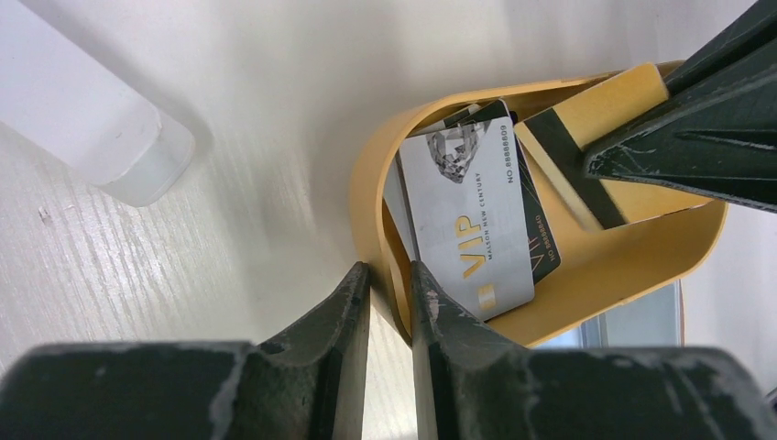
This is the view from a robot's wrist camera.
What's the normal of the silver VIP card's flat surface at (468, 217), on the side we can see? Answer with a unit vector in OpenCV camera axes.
x=0.36, y=0.14, z=-0.92
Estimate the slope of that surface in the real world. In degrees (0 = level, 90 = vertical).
1 degree
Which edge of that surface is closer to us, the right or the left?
the left edge
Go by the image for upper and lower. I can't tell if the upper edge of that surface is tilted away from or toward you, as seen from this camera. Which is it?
toward me
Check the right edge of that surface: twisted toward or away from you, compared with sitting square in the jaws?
away from me
